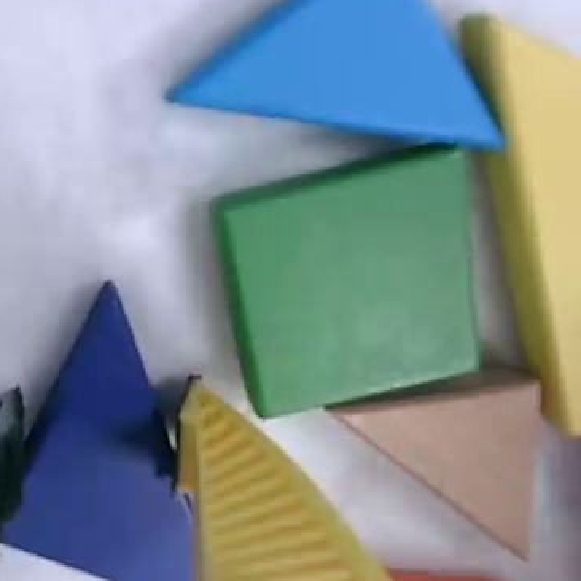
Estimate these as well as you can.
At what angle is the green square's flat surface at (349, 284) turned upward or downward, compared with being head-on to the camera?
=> down by 18°
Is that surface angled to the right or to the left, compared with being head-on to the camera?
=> right
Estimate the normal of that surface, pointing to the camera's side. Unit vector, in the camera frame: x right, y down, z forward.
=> x=0.26, y=0.30, z=-0.92
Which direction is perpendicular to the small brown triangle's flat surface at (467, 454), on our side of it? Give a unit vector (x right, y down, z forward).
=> x=0.27, y=0.33, z=-0.90
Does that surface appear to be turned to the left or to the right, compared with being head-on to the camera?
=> right
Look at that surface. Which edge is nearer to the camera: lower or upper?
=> upper
